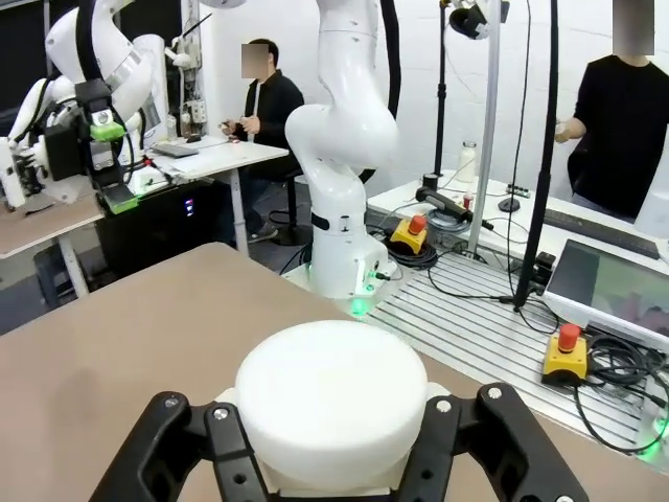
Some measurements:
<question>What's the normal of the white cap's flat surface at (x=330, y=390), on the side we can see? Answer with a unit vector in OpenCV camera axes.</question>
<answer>[-0.10, -0.92, -0.39]</answer>
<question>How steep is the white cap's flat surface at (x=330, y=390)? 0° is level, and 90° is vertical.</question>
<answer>6 degrees.</answer>
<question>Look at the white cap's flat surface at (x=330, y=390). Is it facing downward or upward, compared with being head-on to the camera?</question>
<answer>Up.</answer>
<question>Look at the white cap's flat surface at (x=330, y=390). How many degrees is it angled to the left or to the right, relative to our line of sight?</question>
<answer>Left by 8 degrees.</answer>
